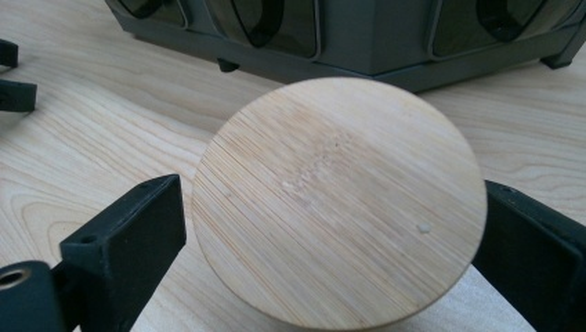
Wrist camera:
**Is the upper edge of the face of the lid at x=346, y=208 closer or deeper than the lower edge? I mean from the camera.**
Deeper

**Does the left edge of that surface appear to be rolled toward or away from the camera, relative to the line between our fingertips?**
Away from the camera

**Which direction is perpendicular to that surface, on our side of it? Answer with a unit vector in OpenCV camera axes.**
(-0.14, -0.55, -0.82)

